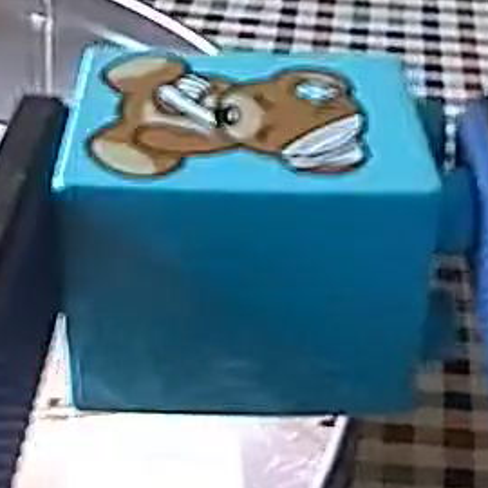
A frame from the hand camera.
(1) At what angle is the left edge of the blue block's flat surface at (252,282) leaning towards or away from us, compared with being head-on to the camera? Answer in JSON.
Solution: {"direction": "towards", "degrees": 2}
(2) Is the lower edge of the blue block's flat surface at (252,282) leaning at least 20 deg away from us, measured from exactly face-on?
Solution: Yes.
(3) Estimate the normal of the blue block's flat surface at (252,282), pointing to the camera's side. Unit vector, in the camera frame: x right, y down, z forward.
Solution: [0.03, 0.60, -0.80]
